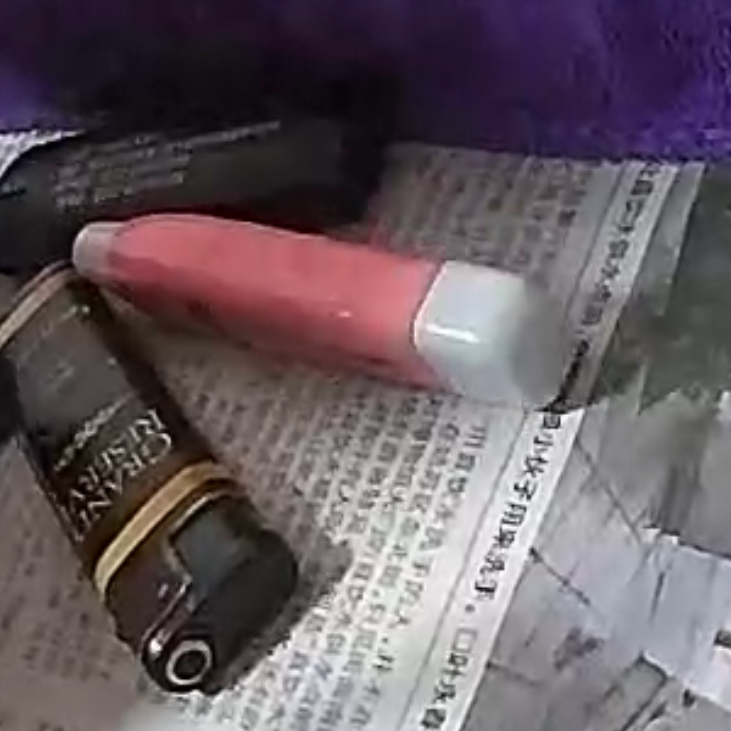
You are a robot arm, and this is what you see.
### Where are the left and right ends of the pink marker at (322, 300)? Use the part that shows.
(72, 242) and (574, 358)

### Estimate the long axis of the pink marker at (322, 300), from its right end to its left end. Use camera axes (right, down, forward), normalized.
x=-0.73, y=-0.18, z=0.66

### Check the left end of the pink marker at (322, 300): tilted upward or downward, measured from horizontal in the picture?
up

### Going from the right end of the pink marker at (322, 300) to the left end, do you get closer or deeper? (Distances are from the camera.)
deeper

